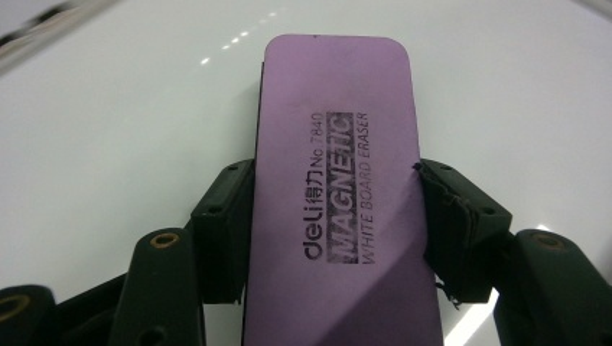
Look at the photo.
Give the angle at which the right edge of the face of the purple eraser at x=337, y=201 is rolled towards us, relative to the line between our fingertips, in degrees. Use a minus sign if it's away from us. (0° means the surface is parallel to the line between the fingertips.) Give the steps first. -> Normal (right, down, forward): x=0.03, y=-0.34, z=-0.94
Line between the fingertips: x=1.00, y=0.00, z=0.00
Result: -2
